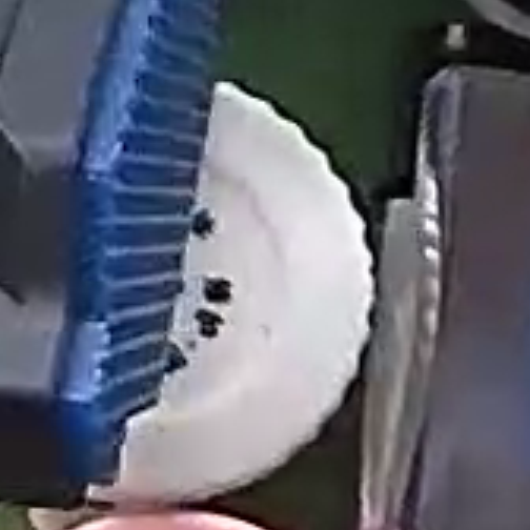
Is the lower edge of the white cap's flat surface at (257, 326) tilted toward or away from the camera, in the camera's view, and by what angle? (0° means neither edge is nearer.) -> 0°
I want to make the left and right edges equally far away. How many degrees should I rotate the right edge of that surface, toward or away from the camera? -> turn it 7° toward the camera
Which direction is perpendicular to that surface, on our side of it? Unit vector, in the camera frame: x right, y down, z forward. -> [0.12, -0.03, -0.99]
